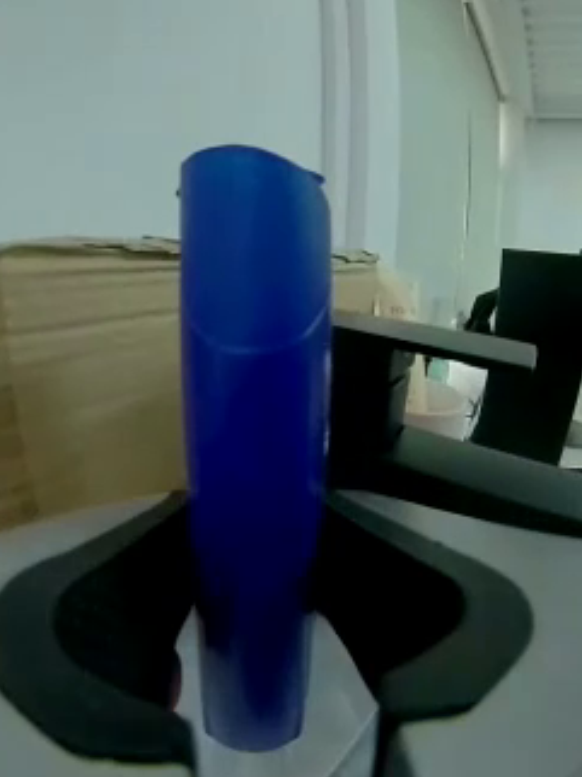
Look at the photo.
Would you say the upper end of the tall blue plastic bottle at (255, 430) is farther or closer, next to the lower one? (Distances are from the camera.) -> closer
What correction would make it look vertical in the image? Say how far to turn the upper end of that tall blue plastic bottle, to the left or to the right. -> 0°
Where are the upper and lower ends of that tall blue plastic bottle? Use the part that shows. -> (254, 146) and (250, 749)
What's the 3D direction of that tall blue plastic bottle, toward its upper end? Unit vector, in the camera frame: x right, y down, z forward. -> [0.02, -0.96, -0.27]
